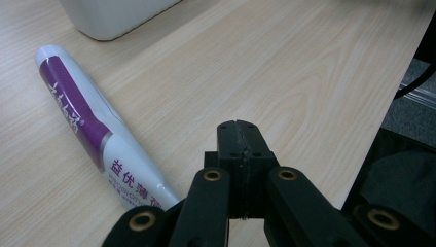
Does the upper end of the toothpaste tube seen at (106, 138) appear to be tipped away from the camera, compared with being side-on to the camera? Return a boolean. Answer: true
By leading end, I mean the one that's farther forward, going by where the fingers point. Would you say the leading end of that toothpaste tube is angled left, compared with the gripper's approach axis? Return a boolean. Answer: true
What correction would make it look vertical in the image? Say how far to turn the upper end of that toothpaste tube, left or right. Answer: turn it 34 deg right
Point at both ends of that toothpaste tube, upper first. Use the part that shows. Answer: (44, 46) and (159, 217)
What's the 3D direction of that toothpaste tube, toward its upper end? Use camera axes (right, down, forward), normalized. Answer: (-0.66, -0.62, 0.43)
